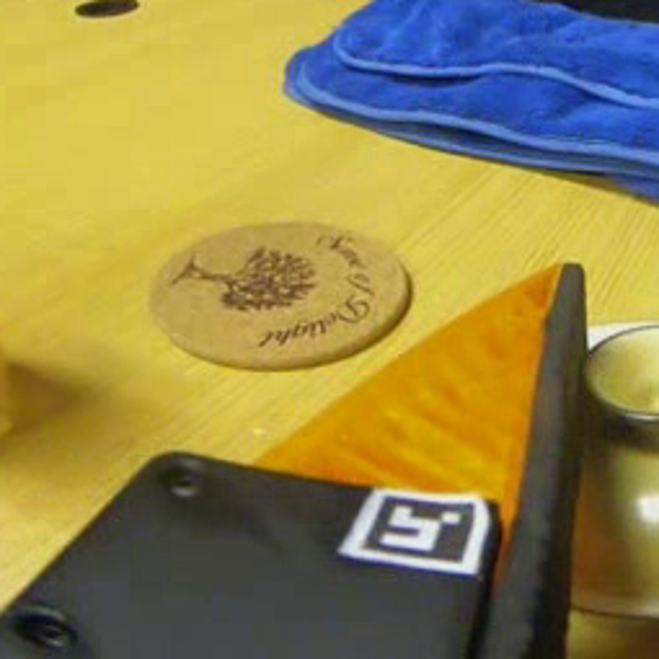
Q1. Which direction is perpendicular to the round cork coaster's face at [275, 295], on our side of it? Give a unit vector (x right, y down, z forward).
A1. (-0.17, -0.75, -0.64)

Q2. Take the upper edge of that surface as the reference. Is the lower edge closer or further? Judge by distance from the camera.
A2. closer

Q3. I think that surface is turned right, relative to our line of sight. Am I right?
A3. no

